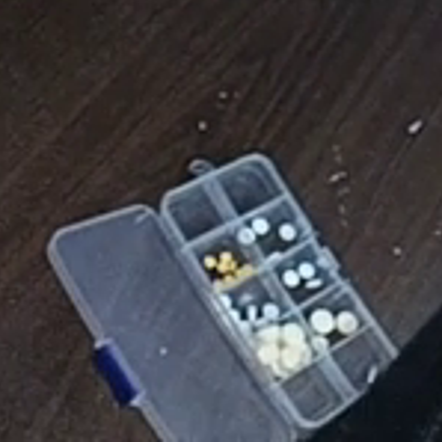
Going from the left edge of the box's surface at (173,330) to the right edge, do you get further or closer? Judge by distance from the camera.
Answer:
further
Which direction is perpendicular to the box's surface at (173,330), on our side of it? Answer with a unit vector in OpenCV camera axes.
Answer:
(0.20, -0.26, -0.94)
